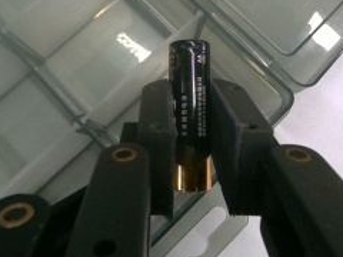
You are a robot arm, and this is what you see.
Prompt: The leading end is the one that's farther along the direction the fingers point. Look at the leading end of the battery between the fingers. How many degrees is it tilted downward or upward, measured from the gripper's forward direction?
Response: up by 70°

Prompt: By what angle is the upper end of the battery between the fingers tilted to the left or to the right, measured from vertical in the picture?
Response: left by 1°

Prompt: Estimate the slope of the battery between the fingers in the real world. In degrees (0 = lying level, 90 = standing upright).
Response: 8°

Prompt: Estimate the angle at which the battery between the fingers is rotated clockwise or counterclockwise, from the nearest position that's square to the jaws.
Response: CCW by 2°

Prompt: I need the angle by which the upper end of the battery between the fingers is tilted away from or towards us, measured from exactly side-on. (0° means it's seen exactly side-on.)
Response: towards by 2°

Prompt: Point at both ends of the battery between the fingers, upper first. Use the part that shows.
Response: (190, 40) and (194, 192)

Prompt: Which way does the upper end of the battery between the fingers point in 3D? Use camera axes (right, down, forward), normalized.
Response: x=-0.02, y=-1.00, z=-0.08

